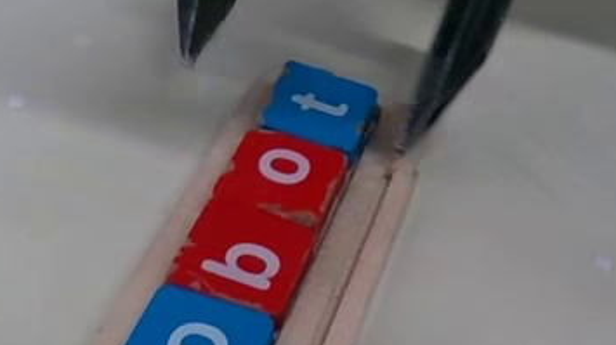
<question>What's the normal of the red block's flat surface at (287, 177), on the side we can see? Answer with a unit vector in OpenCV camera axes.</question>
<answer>(0.07, -0.73, -0.68)</answer>
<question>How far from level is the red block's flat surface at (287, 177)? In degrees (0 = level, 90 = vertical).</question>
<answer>3 deg</answer>
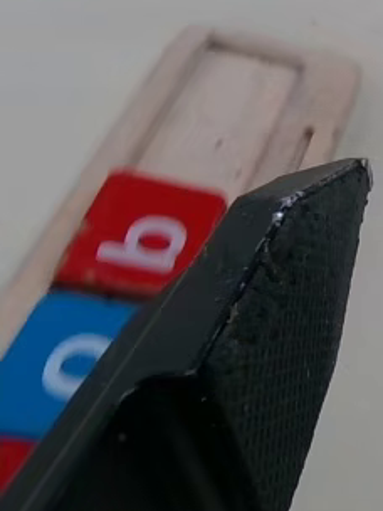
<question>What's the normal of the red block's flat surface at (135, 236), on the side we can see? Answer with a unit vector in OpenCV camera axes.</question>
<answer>(-0.17, -0.43, -0.89)</answer>
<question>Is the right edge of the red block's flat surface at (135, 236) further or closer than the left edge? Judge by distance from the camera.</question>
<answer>closer</answer>
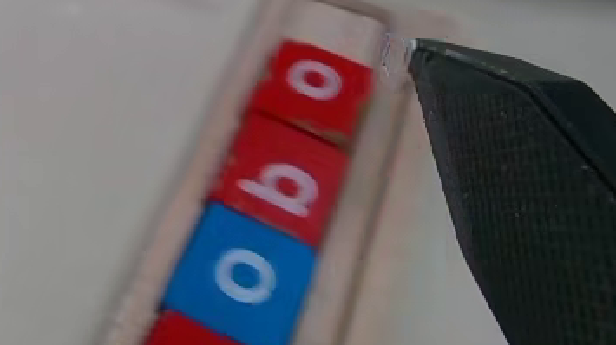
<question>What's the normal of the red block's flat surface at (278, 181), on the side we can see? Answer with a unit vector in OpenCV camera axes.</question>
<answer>(0.17, -0.48, -0.86)</answer>
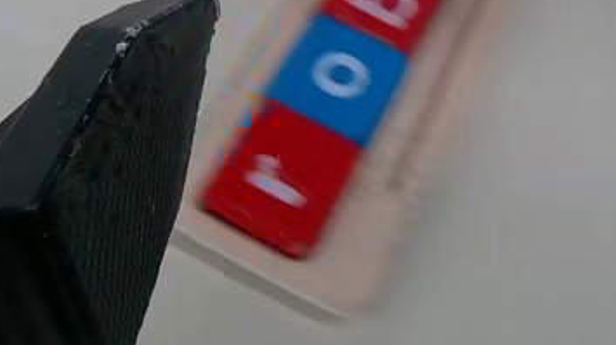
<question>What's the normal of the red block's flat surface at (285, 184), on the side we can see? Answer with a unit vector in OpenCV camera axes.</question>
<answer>(-0.02, -0.36, -0.93)</answer>
